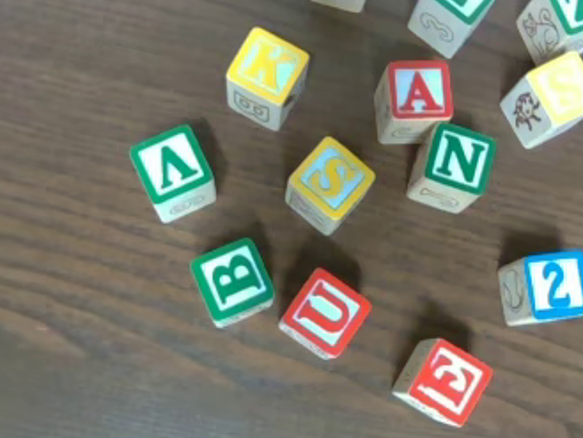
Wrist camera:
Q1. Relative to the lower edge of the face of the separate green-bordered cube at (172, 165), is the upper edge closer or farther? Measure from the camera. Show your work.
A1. Normal (right, down, forward): x=0.06, y=-0.26, z=-0.96
Result: farther

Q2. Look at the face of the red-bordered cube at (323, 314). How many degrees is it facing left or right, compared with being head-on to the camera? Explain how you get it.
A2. Normal (right, down, forward): x=0.05, y=-0.26, z=-0.96
Result: right by 6°

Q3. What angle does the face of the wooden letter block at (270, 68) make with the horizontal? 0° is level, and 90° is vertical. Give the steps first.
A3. Normal (right, down, forward): x=0.05, y=-0.23, z=-0.97
Up: x=0.08, y=-0.27, z=-0.96
Result: 3°

